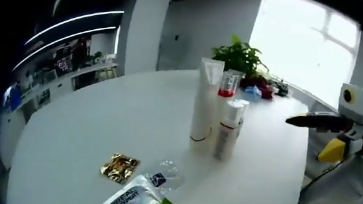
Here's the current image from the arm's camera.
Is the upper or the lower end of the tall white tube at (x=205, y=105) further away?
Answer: The lower end.
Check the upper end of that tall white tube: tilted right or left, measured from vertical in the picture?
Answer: Right.
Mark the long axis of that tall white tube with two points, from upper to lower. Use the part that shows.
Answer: (x=213, y=59) and (x=197, y=152)
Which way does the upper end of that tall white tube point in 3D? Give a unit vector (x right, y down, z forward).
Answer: [0.07, -0.93, -0.36]
